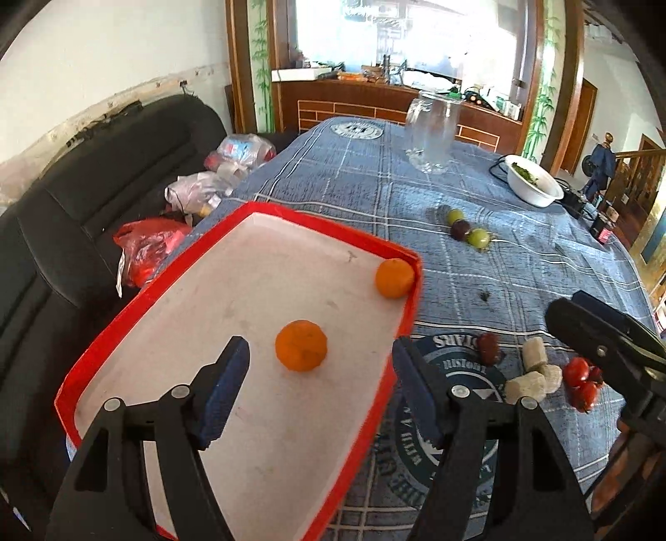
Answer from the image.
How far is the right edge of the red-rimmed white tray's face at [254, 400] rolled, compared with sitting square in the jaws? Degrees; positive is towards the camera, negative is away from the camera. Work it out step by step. Normal (right, down, forward): (0.09, -0.68, -0.73)
Line between the fingertips: (1.00, 0.01, 0.06)
Result: -2
